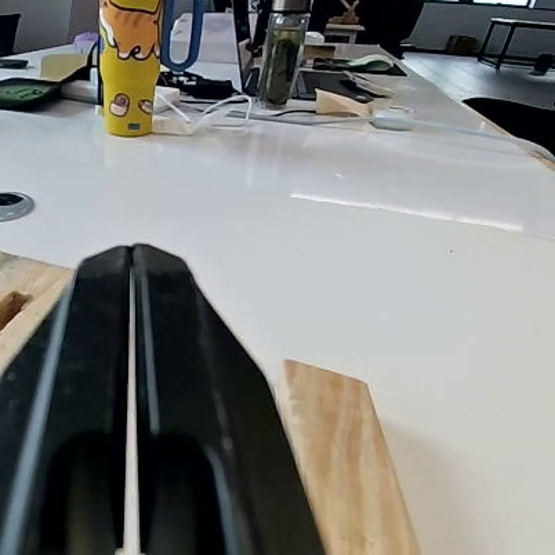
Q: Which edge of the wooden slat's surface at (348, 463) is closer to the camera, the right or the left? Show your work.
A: Normal (right, down, forward): (0.18, -0.81, -0.55)
Result: the left edge
